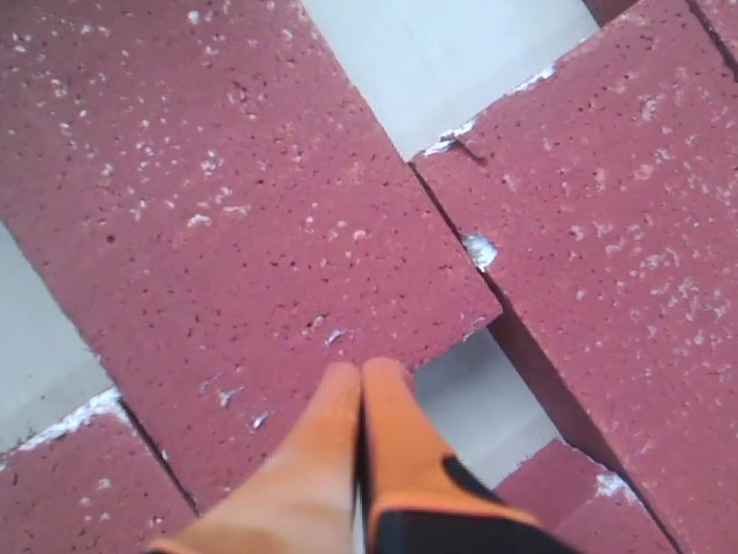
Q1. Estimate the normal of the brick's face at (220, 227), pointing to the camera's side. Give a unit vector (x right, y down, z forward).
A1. [0.11, -0.03, -0.99]

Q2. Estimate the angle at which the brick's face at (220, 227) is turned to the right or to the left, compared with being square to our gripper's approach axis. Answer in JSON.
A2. {"direction": "right", "degrees": 6}

